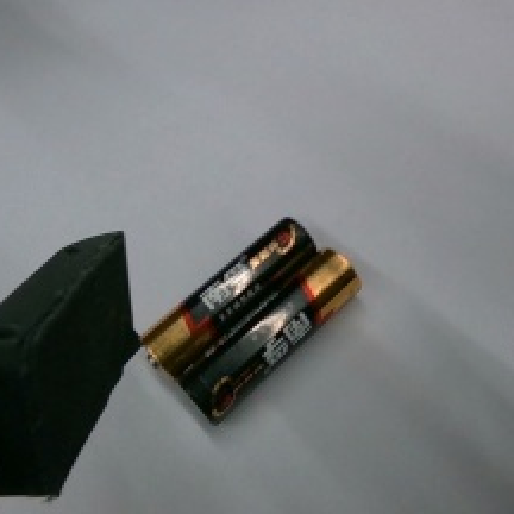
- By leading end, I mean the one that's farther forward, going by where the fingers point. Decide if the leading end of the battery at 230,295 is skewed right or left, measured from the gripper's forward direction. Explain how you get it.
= Ends: right 305,231; left 151,363
Axis, left to right (right, down, forward): (0.75, -0.64, 0.18)
Fingers: (0.04, -0.36, 0.93)
Result: right
